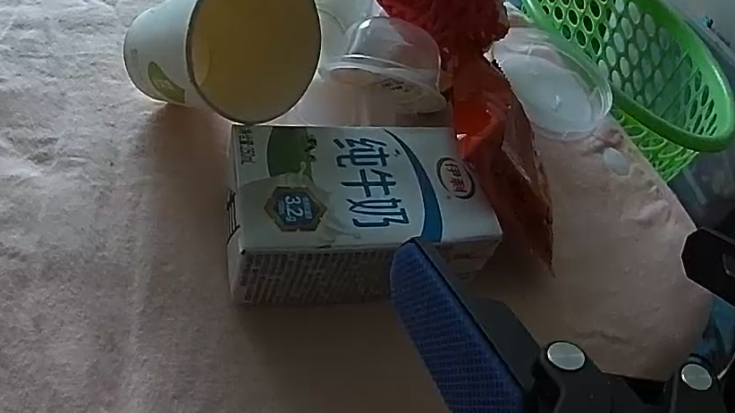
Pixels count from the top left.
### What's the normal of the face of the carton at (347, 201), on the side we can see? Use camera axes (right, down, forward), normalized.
[0.28, -0.60, -0.75]

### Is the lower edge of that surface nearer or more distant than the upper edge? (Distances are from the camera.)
Nearer

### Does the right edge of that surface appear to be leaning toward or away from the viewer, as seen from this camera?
Away

